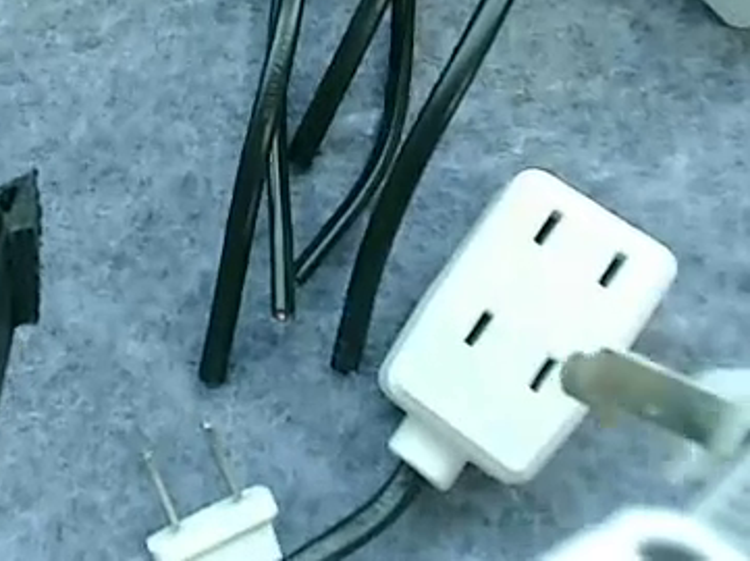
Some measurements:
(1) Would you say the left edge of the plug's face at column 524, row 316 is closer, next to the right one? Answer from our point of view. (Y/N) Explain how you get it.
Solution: Normal (right, down, forward): [0.08, -0.09, -0.99]
Result: Y
